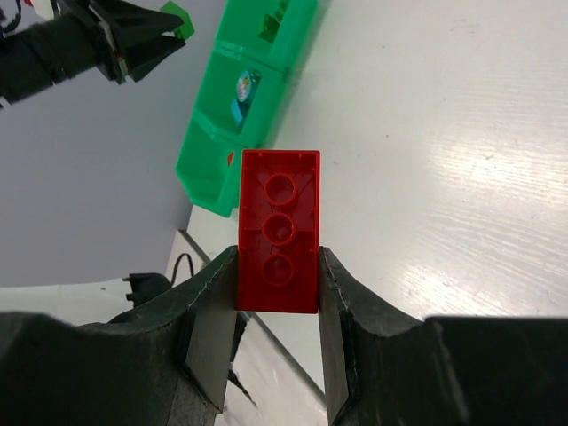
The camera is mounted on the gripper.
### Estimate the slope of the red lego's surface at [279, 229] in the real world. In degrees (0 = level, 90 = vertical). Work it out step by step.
Normal (right, down, forward): [-0.08, -0.16, -0.98]
Up: [-0.81, -0.14, -0.56]
Result: 50°

